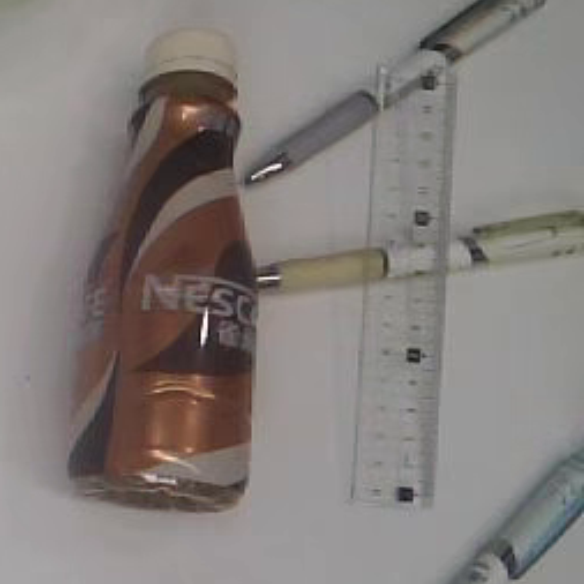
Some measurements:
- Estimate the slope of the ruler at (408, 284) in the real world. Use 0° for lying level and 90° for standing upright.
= 1 degree
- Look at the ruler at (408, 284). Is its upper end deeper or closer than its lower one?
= Deeper
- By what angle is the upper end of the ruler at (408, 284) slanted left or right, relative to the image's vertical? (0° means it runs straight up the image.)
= 3 degrees right
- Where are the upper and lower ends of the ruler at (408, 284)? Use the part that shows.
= (422, 52) and (395, 507)
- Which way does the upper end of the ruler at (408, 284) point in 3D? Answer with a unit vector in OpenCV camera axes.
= [0.05, -0.96, 0.28]
